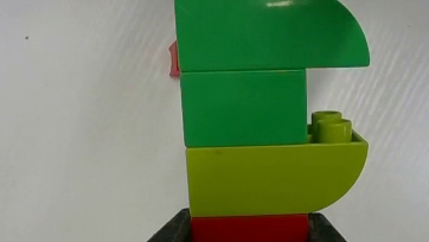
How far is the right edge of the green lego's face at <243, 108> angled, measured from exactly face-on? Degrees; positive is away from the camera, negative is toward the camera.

-2

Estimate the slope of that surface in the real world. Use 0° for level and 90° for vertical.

15 degrees.

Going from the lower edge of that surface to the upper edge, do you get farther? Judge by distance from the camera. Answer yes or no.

No.

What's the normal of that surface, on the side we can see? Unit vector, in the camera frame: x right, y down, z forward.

(-0.09, 0.19, -0.98)

